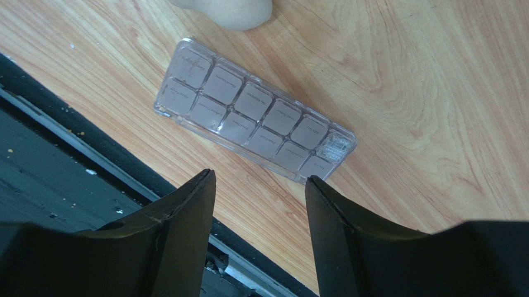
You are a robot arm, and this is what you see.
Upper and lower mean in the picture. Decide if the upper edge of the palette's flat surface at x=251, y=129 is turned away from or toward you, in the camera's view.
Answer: Toward.
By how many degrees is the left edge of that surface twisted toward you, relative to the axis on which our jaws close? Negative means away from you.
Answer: -1
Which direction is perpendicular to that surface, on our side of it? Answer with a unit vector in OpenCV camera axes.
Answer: [-0.02, 0.53, -0.85]
